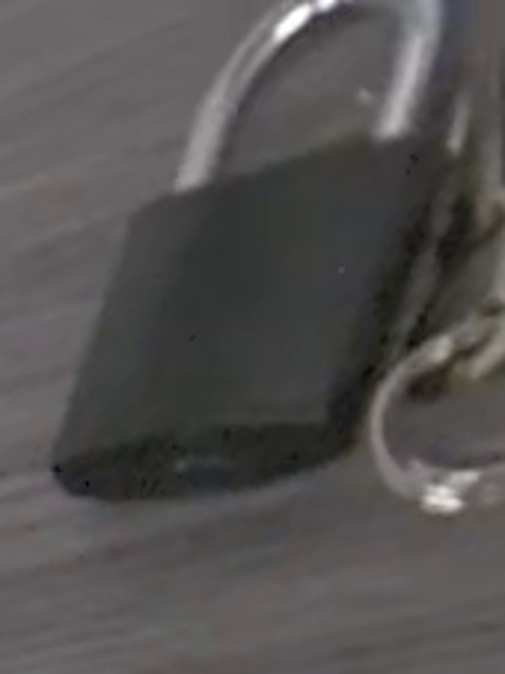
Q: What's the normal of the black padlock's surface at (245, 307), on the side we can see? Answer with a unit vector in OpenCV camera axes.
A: (-0.37, -0.56, -0.74)
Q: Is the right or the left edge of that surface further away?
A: Left
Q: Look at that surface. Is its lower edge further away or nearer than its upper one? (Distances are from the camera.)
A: Nearer
